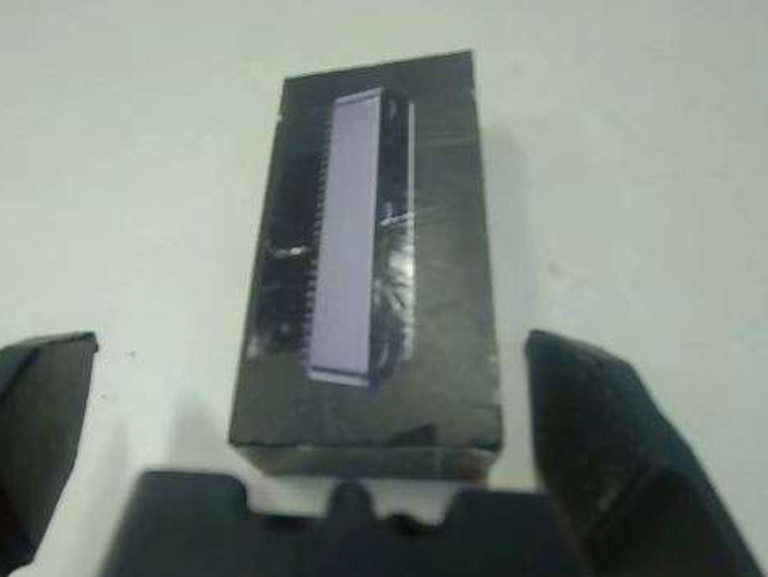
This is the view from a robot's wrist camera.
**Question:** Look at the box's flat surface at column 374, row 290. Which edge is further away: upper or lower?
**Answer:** upper

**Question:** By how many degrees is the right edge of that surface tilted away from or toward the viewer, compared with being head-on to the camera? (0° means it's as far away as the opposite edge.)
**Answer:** 7 deg toward

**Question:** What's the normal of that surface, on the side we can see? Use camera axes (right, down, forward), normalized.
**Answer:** [-0.08, -0.55, -0.83]

